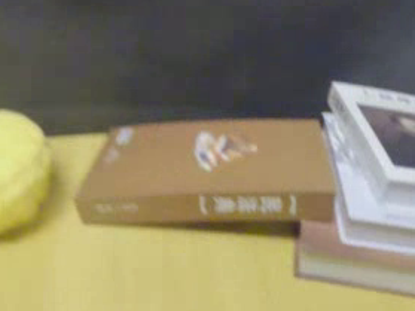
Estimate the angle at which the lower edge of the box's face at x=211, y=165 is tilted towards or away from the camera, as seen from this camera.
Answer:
60 degrees towards the camera
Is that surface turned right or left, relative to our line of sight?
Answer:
Left
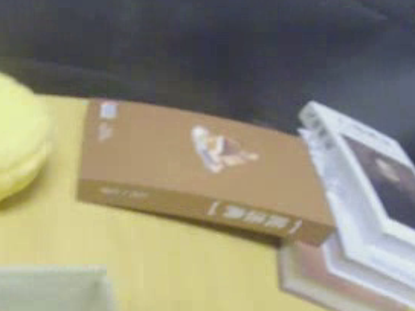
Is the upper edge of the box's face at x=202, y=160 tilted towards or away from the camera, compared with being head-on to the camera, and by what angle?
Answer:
51 degrees away from the camera
